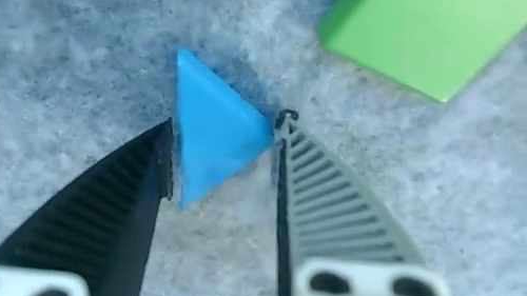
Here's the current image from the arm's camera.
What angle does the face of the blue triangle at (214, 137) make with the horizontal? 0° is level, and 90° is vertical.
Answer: 9°
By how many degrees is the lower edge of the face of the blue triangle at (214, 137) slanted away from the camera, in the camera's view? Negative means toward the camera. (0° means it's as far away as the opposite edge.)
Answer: 29
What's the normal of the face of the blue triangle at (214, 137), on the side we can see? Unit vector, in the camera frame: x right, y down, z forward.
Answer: x=0.13, y=0.51, z=-0.85
